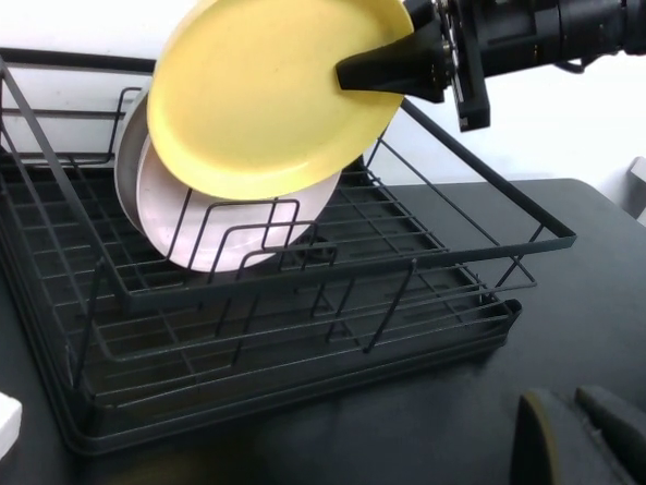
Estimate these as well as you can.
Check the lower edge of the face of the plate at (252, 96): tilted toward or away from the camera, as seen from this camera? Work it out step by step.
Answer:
Normal (right, down, forward): (0.37, 0.75, -0.56)
Result: away
